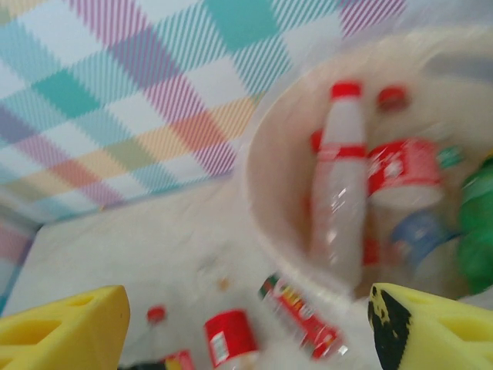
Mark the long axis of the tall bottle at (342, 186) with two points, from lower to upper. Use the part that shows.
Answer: (338, 292) and (345, 80)
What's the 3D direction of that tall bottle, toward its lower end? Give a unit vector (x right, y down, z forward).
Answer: (-0.04, 1.00, -0.03)
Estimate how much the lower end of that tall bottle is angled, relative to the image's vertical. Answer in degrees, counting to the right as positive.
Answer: -2
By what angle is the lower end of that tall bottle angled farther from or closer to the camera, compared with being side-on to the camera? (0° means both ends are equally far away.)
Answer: closer by 2°
